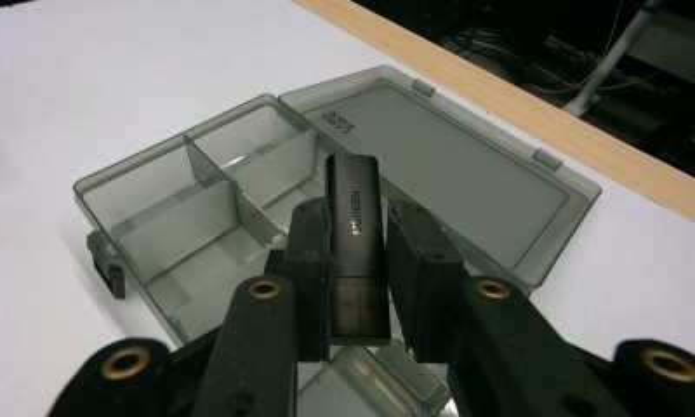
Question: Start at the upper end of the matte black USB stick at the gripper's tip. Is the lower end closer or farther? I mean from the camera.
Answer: closer

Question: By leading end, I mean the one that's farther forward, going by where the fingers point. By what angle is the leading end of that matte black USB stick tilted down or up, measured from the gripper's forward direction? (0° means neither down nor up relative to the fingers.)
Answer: up by 46°

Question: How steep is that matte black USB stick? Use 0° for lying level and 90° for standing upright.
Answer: 12°

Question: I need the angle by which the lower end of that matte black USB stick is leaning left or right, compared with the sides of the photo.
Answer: right by 5°

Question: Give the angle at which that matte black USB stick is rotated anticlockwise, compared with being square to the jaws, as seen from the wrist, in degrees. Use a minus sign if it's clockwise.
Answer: 4

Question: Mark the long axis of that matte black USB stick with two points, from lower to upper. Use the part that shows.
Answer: (366, 345) and (348, 152)

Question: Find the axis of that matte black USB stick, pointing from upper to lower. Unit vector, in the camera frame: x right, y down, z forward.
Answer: x=0.07, y=0.90, z=-0.44

